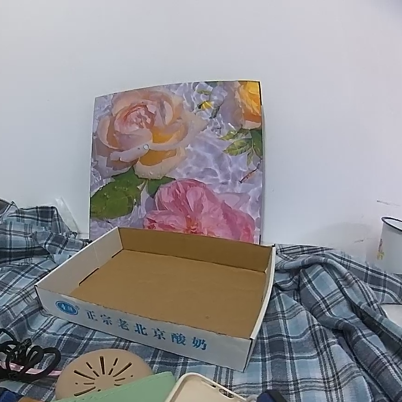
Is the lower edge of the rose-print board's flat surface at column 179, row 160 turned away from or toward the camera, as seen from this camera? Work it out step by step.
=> Normal (right, down, forward): [-0.22, -0.09, -0.97]
Result: Toward.
